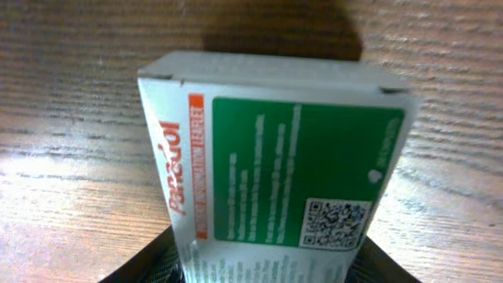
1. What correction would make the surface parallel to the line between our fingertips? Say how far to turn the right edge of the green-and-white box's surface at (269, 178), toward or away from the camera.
Turn it away from the camera by 4 degrees
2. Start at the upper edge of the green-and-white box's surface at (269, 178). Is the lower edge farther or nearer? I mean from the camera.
Farther
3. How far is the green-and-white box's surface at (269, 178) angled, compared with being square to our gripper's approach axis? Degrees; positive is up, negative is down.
-3
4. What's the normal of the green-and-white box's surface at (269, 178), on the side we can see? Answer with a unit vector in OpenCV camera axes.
(-0.07, 0.46, -0.88)
